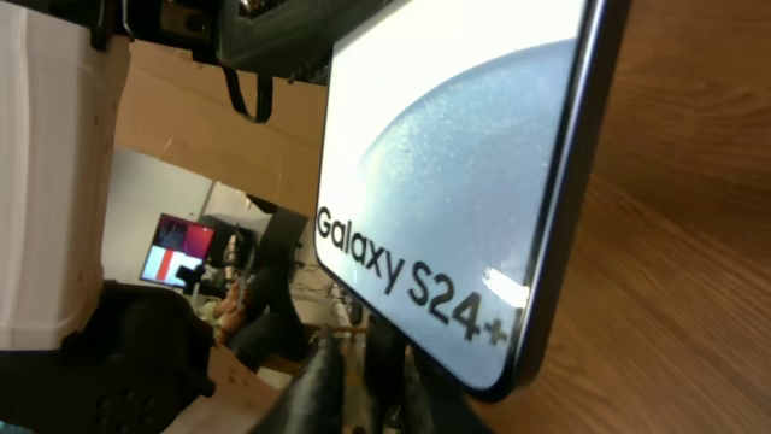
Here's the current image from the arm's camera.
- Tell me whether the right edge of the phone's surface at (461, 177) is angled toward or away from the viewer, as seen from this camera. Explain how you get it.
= Normal (right, down, forward): [-0.80, -0.01, -0.60]
Result: Toward the viewer.
